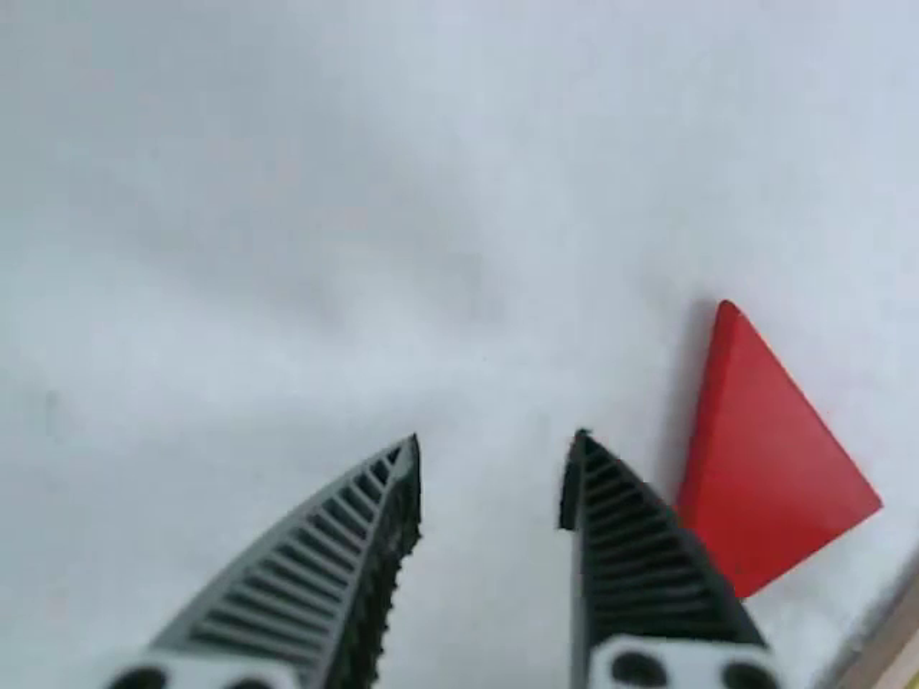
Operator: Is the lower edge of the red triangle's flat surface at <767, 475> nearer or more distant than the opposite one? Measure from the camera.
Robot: more distant
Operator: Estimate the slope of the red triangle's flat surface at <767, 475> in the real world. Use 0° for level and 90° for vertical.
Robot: 2°
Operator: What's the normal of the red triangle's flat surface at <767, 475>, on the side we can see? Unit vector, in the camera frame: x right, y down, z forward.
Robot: x=0.02, y=0.30, z=-0.95
